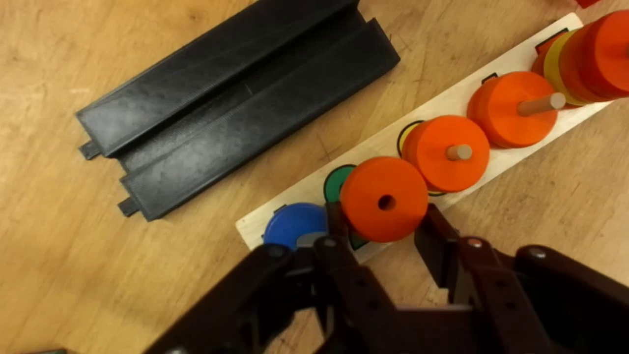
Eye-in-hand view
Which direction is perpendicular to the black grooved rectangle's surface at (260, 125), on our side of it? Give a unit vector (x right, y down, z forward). (0.07, 0.00, -1.00)
